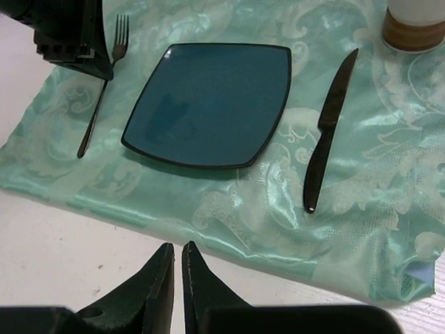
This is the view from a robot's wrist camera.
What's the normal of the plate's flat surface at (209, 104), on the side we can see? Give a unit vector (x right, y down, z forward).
(-0.21, -0.50, -0.84)
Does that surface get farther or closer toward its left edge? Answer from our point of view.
Farther
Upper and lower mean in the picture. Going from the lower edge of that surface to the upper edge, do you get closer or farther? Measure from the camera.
Farther
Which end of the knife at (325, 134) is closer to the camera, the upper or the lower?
The lower end
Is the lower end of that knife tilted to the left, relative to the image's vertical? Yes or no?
Yes
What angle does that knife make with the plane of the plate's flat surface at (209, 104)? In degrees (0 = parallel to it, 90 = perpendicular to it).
1°
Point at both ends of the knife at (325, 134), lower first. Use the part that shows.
(304, 211) and (349, 48)
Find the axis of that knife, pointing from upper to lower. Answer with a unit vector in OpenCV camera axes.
(-0.32, 0.84, -0.44)
